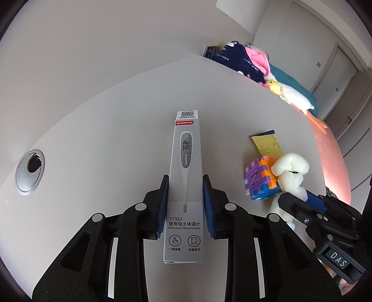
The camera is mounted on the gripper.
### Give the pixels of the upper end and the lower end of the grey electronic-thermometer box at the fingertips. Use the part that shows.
186,110 and 184,263

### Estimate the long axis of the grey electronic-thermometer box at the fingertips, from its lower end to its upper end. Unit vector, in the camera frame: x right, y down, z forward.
[0.01, -0.79, 0.61]

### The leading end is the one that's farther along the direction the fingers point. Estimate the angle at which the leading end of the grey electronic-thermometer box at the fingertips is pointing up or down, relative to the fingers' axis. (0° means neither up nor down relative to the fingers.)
36° up.

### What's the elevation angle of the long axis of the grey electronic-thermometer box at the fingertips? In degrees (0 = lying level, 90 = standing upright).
1°.

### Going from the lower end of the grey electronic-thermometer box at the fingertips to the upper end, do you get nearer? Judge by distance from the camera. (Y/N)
N

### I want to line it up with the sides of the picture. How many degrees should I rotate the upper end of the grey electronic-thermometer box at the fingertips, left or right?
Turn it 1° left.

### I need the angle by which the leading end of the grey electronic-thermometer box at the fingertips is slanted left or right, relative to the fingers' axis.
1° right.

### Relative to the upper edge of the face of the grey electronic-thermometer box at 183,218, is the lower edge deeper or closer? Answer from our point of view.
Closer.

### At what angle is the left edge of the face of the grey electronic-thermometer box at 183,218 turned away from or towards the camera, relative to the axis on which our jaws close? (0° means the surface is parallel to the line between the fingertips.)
2° away from the camera.

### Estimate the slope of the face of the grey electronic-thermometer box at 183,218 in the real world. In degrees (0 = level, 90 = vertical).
15°.

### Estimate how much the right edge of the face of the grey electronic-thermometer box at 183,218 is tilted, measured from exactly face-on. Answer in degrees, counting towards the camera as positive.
2

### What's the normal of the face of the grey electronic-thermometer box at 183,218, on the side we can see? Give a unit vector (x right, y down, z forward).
[-0.02, -0.60, -0.80]

